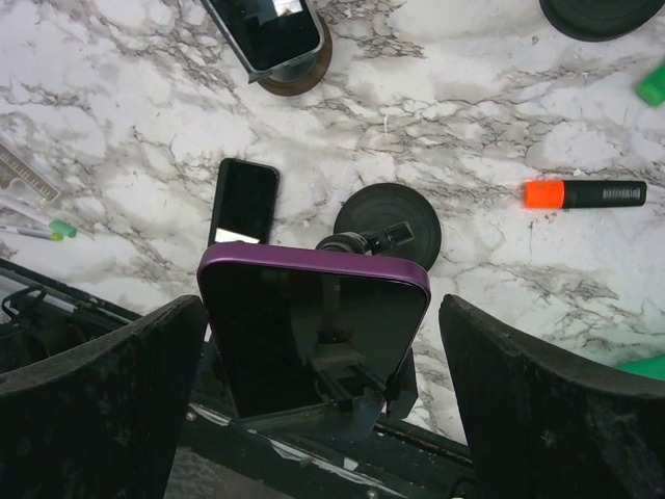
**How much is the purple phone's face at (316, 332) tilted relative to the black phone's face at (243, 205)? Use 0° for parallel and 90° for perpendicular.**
38°

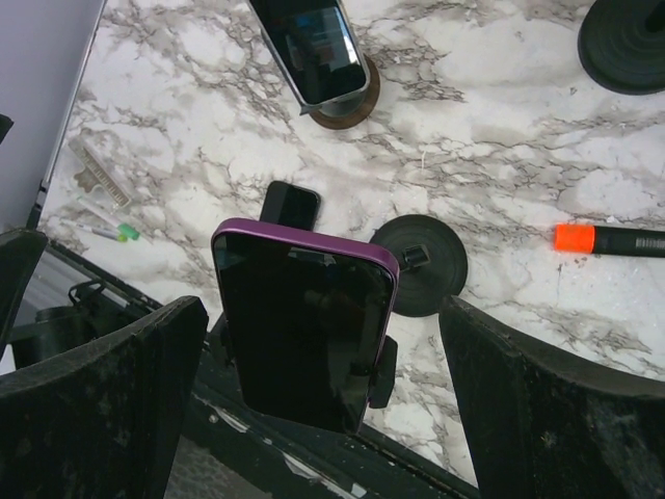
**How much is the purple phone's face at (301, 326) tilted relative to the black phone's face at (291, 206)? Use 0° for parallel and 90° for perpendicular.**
41°

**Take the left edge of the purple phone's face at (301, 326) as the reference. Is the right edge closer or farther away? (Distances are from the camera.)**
closer

